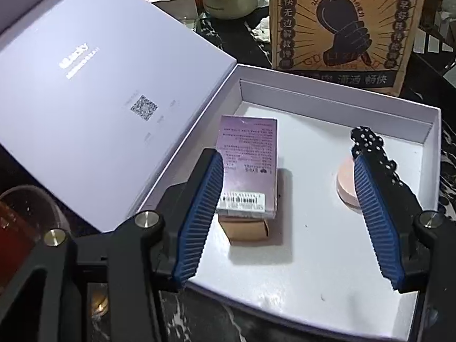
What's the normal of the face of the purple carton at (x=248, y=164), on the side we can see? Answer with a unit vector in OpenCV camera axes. (-0.04, -0.50, -0.86)
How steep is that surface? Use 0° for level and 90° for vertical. 6 degrees
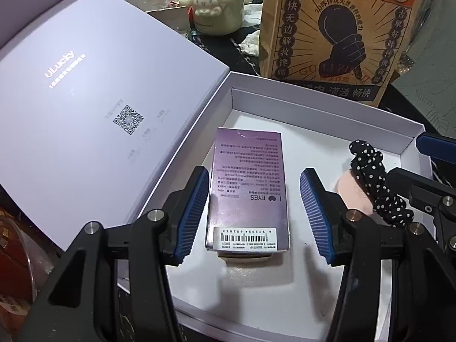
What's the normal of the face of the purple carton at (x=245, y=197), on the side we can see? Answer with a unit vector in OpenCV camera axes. (0.03, -0.44, -0.90)
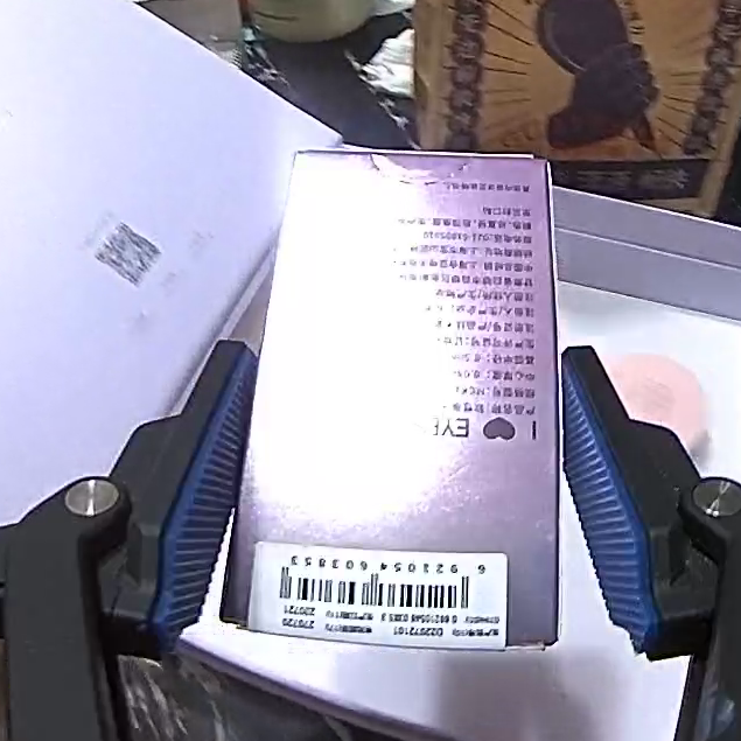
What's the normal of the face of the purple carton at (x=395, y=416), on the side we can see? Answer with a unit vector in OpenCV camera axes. (-0.03, -0.34, -0.94)
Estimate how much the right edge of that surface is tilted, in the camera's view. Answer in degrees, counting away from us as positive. 0
